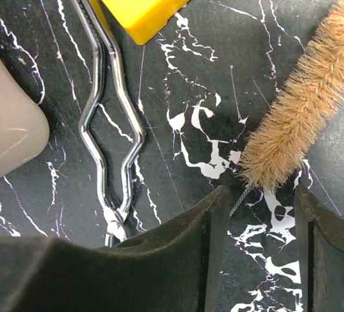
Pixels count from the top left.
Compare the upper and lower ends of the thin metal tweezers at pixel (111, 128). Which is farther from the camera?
lower
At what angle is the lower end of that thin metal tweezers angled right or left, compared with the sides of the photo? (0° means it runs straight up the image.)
4° right
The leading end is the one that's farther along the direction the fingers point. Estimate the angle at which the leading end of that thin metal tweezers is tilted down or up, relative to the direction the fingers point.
62° up
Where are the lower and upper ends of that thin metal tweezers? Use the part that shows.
(120, 244) and (103, 1)
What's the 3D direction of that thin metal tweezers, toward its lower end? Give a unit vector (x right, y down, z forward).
(-0.01, 0.93, 0.38)
